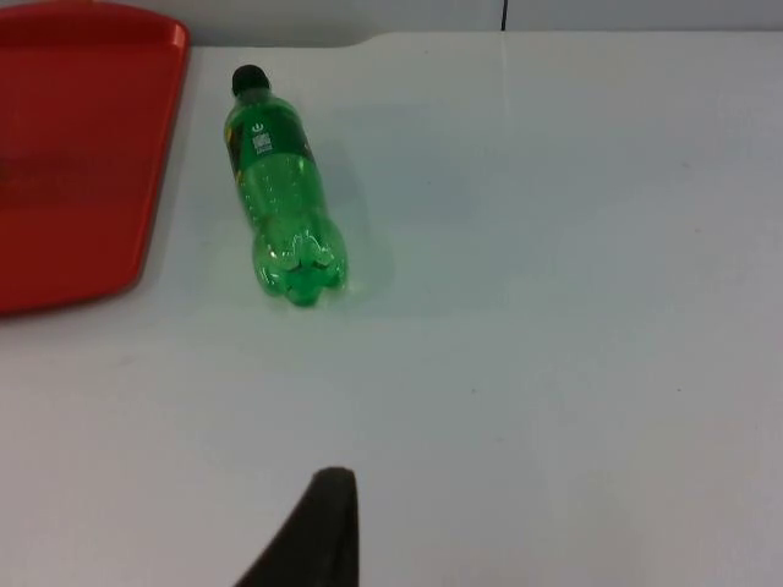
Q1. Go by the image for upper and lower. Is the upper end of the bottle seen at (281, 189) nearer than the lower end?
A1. no

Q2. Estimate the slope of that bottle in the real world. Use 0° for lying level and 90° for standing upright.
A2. 8 degrees

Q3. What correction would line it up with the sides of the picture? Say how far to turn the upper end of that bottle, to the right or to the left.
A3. turn it 16 degrees to the right

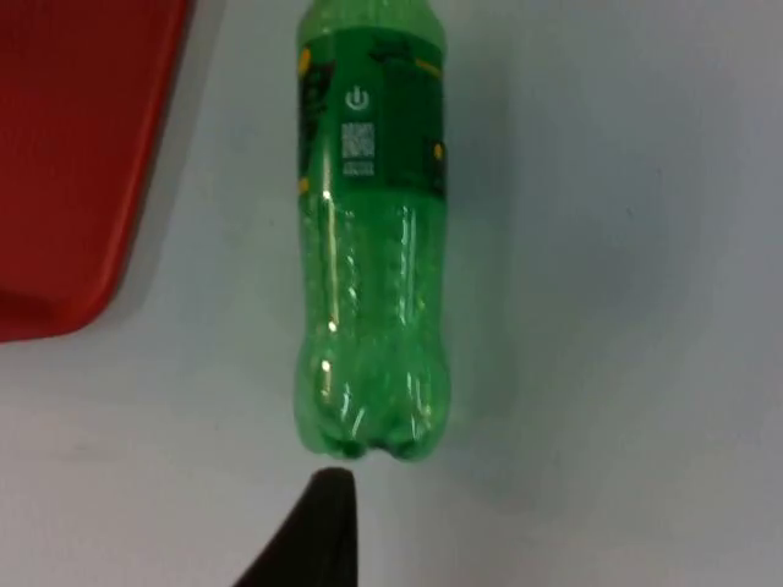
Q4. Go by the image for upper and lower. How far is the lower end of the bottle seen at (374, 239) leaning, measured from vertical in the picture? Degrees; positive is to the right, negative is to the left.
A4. -1

